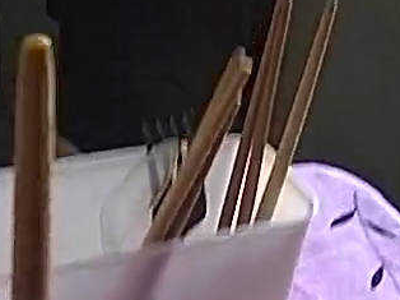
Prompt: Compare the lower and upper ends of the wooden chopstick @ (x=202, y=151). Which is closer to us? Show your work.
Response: Ends: upper (x=246, y=51); lower (x=157, y=250)
Axis, lower to upper (right, down, forward): x=0.38, y=-0.83, z=-0.41
Result: upper

